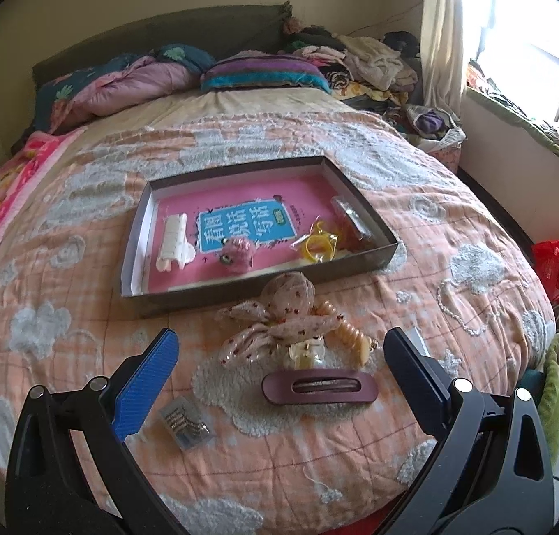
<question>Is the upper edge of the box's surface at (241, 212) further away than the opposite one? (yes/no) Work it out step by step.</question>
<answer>Normal (right, down, forward): (0.02, -0.63, -0.77)
Result: Yes</answer>
